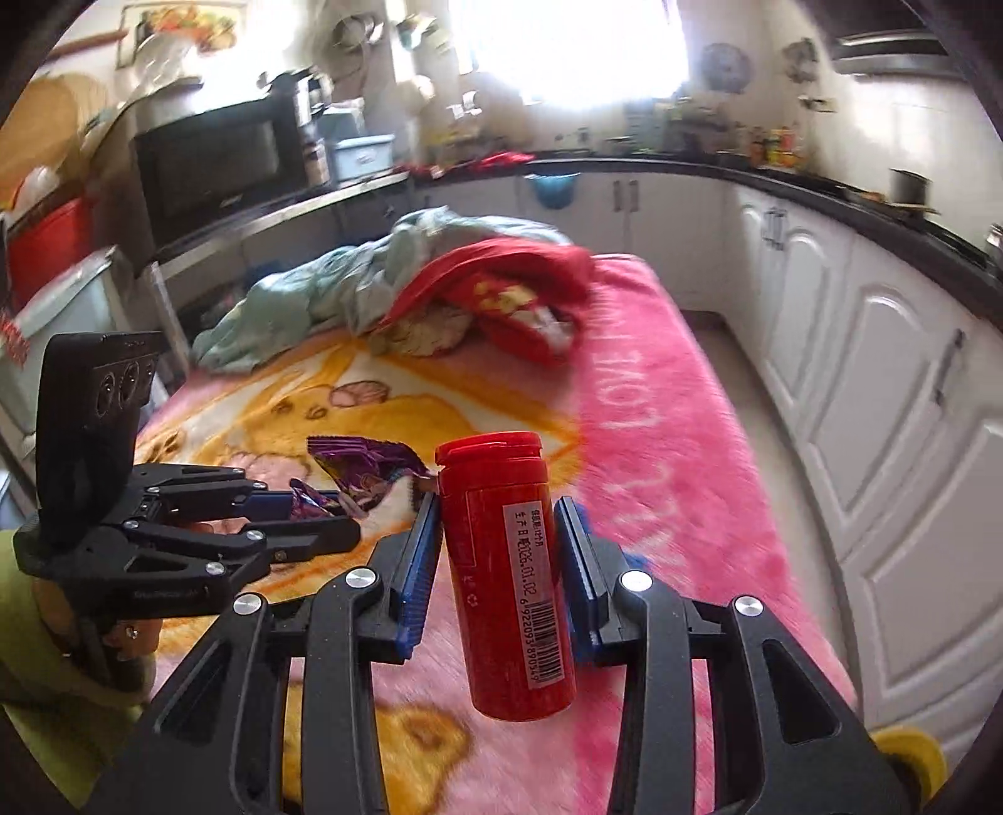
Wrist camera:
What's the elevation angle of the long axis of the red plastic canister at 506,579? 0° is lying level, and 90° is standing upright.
44 degrees

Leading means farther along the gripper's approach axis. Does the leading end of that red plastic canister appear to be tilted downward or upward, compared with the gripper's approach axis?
up

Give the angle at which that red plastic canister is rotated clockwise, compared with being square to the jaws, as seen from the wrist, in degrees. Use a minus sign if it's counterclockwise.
-10

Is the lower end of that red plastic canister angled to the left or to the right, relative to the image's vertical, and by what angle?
9 degrees right

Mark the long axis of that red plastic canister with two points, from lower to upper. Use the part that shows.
530,721 and 483,434

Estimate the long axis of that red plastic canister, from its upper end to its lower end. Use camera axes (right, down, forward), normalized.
[0.15, 0.98, -0.13]

